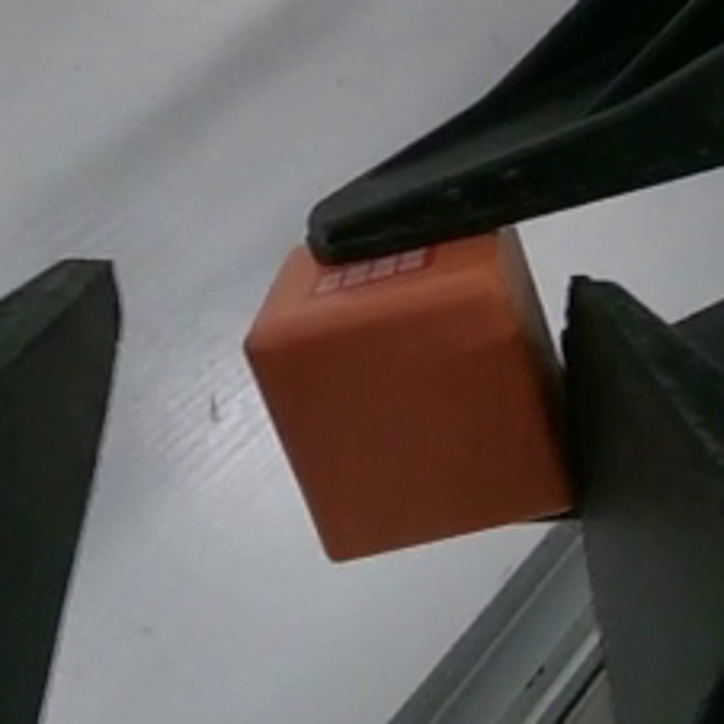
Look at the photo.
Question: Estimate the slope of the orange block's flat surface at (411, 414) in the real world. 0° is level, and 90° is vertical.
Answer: 46 degrees

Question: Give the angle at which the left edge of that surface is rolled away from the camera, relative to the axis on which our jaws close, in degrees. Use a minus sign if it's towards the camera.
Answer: 6

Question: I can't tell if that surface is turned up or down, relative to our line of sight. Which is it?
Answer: down

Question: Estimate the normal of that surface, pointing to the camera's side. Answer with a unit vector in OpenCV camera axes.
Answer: x=-0.12, y=0.46, z=-0.88

